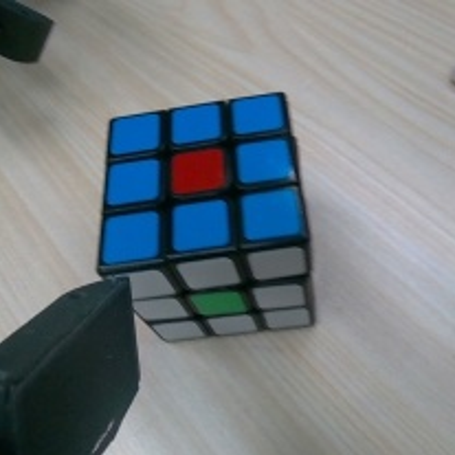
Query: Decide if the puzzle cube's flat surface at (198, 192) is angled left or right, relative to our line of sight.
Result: Left
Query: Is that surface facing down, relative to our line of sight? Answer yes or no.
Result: No
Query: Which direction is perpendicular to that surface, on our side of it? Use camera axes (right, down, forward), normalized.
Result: (-0.20, -0.54, -0.82)
